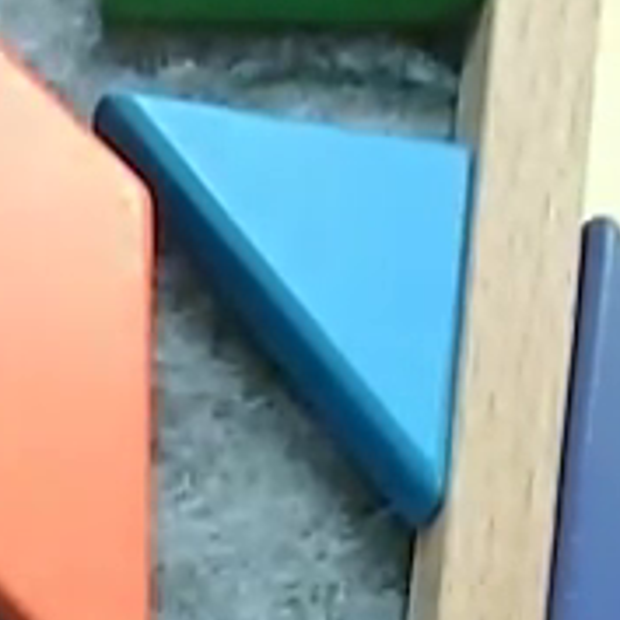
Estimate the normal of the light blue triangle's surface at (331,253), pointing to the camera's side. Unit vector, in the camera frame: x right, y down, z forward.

x=0.24, y=-0.42, z=-0.88

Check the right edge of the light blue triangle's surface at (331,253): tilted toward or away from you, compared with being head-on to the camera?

away

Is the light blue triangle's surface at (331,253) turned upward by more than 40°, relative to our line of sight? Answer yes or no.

no

